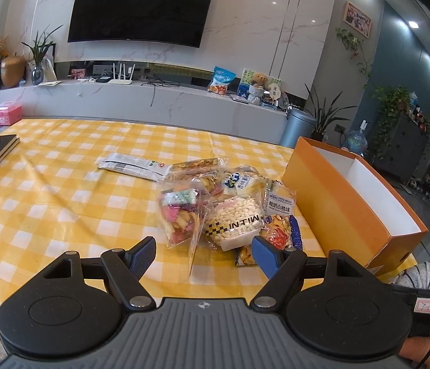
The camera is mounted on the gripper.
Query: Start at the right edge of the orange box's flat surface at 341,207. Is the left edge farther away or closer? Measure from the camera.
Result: farther away
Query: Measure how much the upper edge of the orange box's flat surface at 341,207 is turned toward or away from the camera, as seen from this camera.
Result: 5 degrees away
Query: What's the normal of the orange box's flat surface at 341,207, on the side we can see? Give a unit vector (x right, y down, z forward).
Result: (-0.96, -0.11, -0.26)
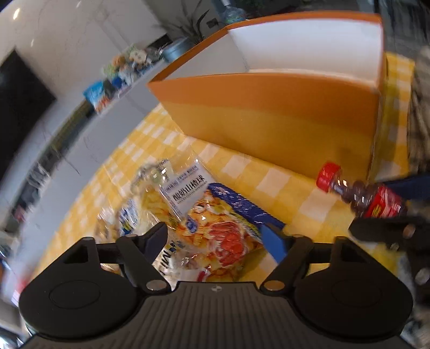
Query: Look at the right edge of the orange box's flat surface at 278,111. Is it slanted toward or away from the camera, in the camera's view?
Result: toward
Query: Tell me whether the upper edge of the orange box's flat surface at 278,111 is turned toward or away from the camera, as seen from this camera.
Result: toward
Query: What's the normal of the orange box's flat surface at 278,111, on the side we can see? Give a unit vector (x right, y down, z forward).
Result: (-0.61, 0.76, -0.23)
